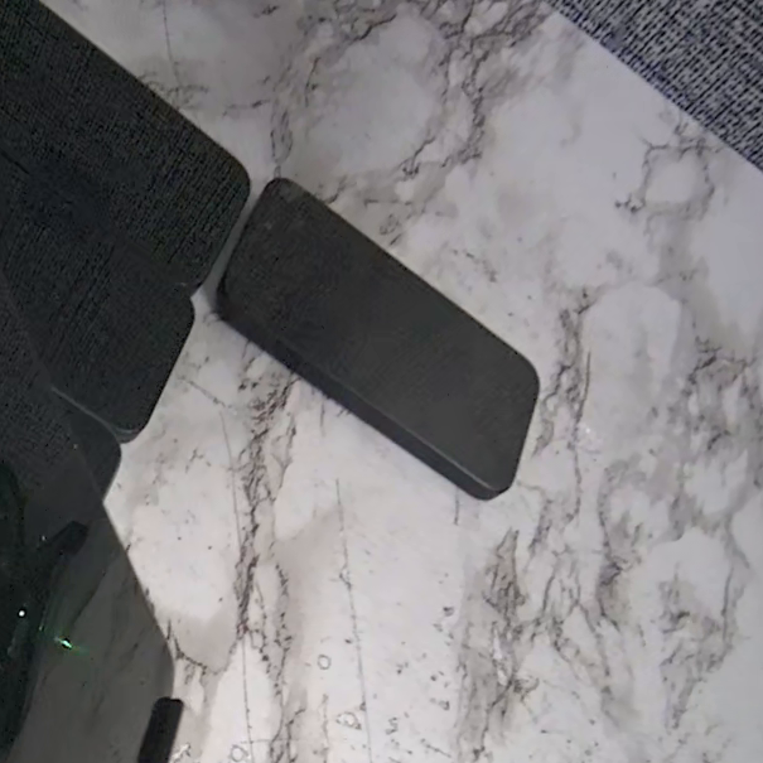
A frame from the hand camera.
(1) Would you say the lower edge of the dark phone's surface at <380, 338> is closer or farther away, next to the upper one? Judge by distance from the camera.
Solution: closer
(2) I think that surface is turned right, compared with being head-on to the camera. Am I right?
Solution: yep
